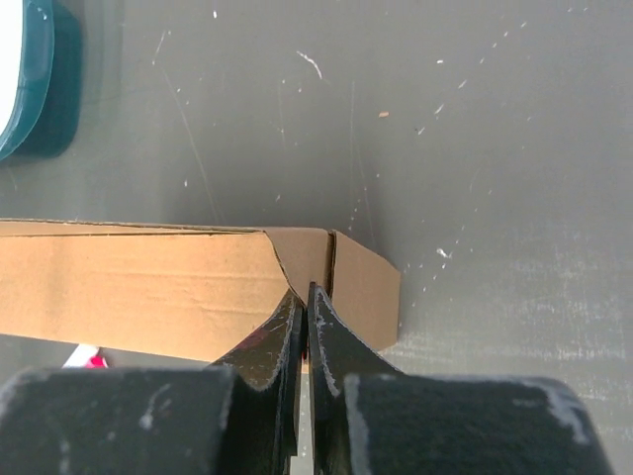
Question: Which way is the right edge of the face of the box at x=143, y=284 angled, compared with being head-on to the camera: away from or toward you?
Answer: toward me

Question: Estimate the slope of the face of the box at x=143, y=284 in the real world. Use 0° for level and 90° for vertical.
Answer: 4°

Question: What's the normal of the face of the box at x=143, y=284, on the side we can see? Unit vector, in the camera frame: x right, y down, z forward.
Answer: [-0.33, -0.14, -0.93]

